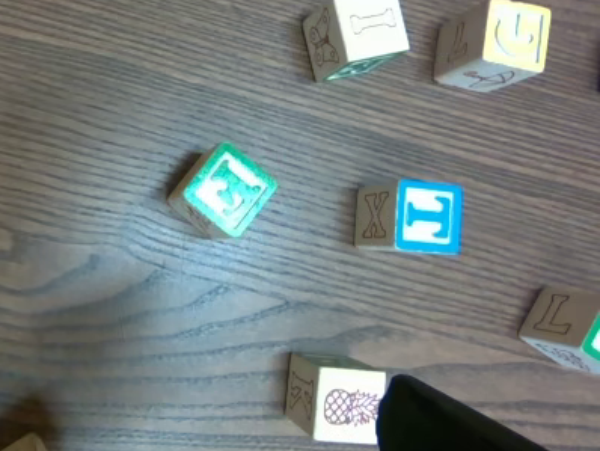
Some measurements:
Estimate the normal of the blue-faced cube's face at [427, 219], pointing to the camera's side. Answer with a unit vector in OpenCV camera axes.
x=0.42, y=-0.07, z=-0.90
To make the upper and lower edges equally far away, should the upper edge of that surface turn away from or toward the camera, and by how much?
Turn it 6 deg toward the camera.
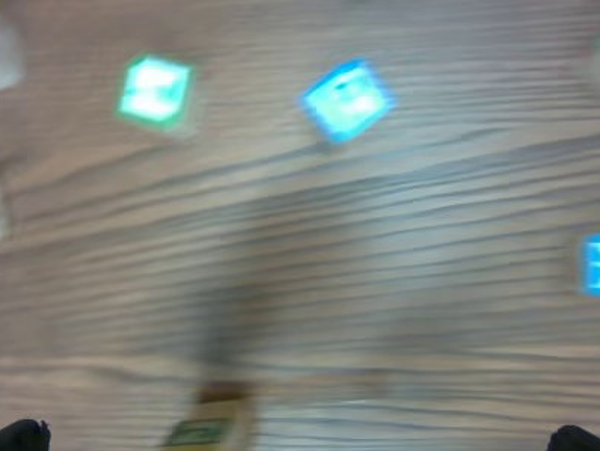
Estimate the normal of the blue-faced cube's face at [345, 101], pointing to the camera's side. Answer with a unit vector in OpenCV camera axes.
x=-0.05, y=0.05, z=-1.00
